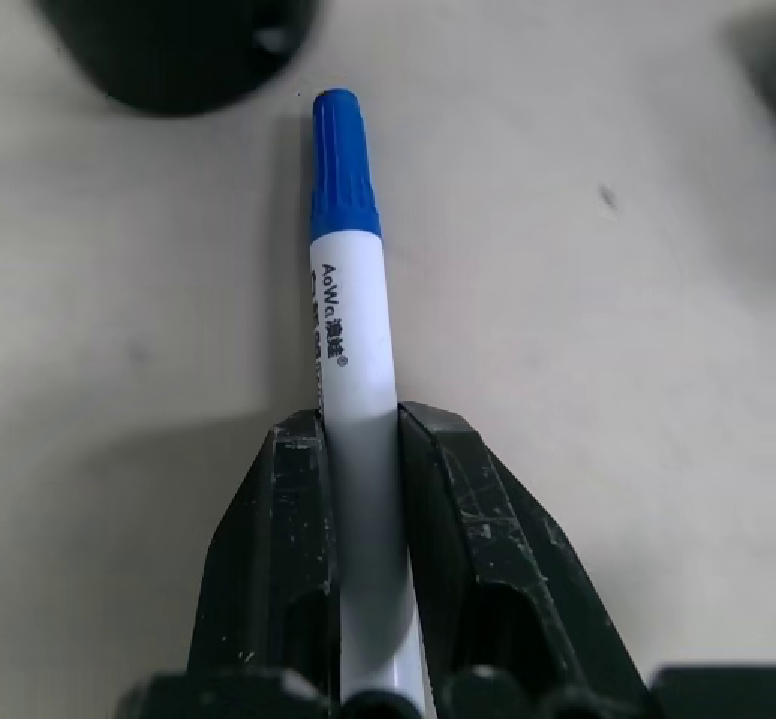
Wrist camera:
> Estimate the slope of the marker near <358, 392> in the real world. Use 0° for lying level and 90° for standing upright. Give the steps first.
Ends: upper <329, 90>; lower <387, 712>
Axis, lower to upper (right, down, forward): [-0.10, -0.93, 0.35]
Up: [0.11, -0.25, -0.96]
Result: 7°
